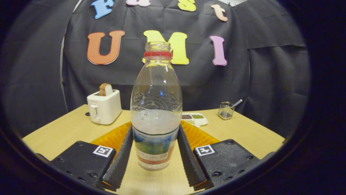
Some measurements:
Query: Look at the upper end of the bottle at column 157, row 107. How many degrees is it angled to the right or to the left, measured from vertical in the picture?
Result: 2° to the right.
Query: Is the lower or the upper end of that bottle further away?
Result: The lower end.
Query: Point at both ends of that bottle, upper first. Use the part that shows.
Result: column 158, row 41 and column 153, row 170
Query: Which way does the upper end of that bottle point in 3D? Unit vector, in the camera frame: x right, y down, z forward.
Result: (0.03, -0.99, -0.11)
